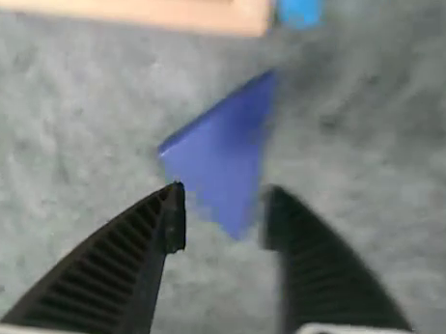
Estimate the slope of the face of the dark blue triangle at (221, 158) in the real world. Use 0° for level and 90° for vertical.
3°.
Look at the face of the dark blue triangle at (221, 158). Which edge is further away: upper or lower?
Lower.
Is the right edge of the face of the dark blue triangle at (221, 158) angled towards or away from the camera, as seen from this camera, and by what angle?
2° towards.
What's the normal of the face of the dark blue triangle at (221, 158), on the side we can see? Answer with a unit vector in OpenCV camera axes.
(-0.03, 0.52, -0.85)
